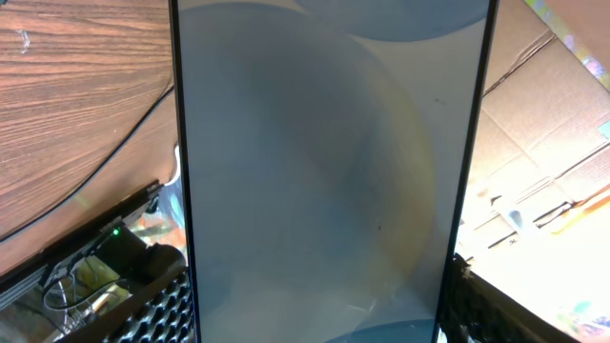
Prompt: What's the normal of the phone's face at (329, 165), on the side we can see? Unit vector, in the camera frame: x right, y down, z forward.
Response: x=0.01, y=0.29, z=-0.96

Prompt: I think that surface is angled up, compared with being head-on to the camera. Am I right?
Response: Nope.

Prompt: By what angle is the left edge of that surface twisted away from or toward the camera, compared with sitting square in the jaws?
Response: Toward the camera by 1 degree.

